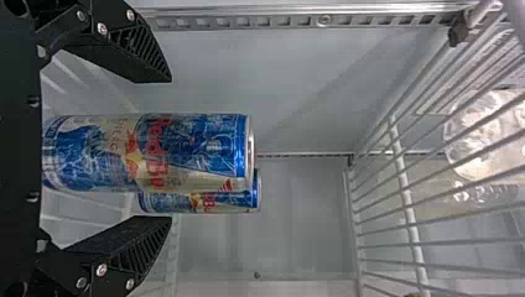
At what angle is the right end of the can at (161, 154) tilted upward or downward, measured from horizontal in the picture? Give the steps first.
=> Ends: right (254, 153); left (42, 155)
Result: 0°
